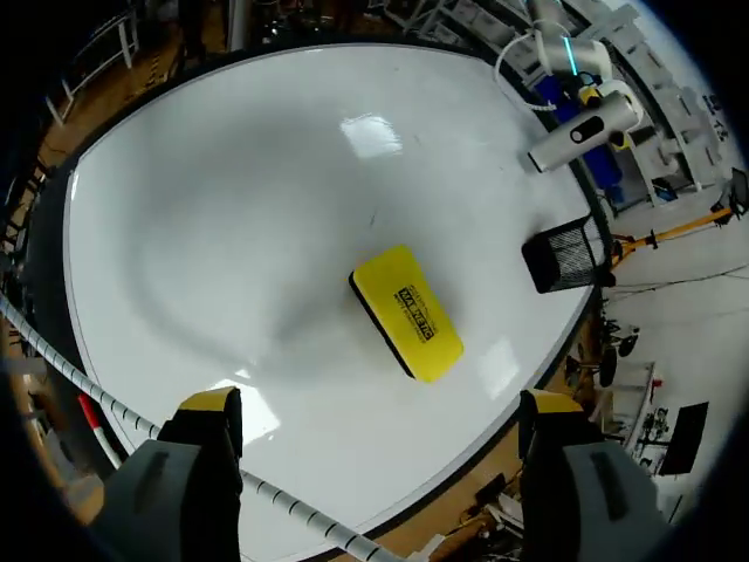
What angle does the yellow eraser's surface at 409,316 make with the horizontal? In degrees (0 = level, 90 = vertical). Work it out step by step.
Normal (right, down, forward): [0.26, -0.17, -0.95]
Up: [0.30, -0.16, -0.94]
Result: 2 degrees

